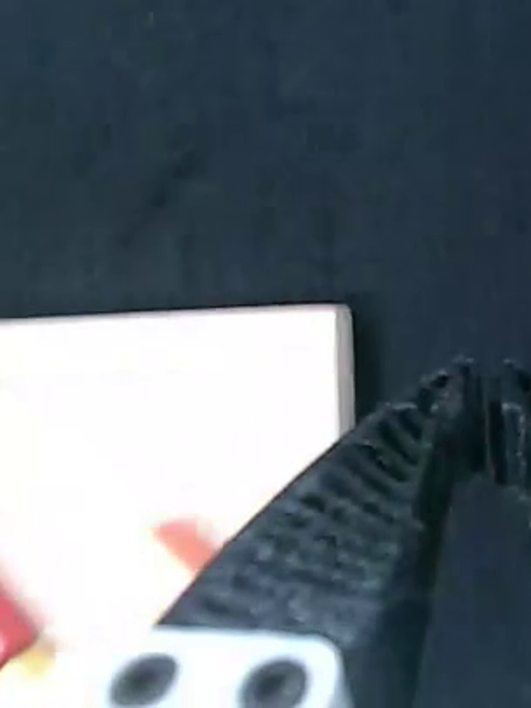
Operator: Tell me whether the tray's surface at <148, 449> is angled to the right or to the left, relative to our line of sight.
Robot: left
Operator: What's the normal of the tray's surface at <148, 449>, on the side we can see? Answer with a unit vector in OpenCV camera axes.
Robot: (-0.44, -0.02, -0.90)
